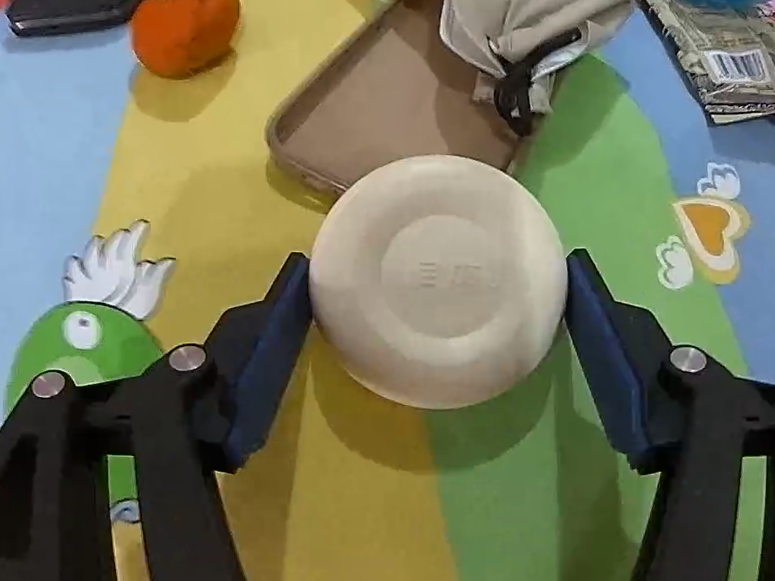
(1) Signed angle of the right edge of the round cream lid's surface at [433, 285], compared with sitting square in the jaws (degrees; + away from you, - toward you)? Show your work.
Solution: Normal (right, down, forward): x=-0.04, y=-0.09, z=-0.99
Line between the fingertips: x=1.00, y=0.02, z=-0.08
Result: 2
